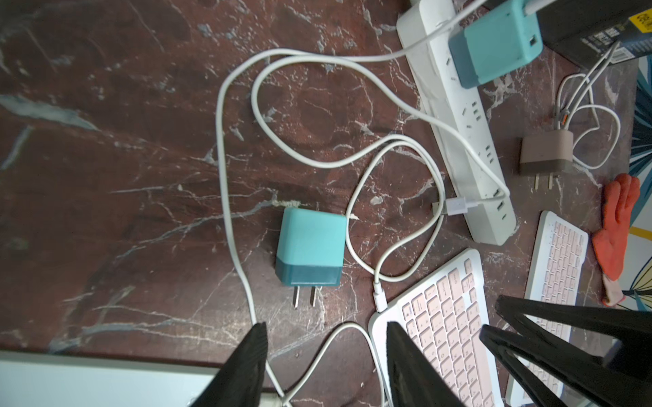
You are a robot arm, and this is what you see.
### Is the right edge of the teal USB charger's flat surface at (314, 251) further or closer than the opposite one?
Further.

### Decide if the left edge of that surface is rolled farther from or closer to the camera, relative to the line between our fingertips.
Closer to the camera.

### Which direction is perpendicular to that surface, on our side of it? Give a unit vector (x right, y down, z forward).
[0.42, 0.01, -0.91]

